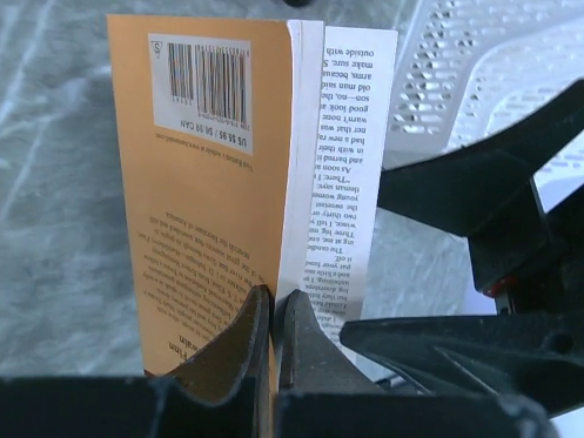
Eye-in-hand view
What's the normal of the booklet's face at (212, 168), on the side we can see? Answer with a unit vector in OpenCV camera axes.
x=-0.68, y=0.22, z=-0.70
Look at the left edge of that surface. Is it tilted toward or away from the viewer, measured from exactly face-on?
Away.
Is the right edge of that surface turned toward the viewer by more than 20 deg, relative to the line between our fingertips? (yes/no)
Yes.
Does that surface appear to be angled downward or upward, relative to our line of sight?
Down.
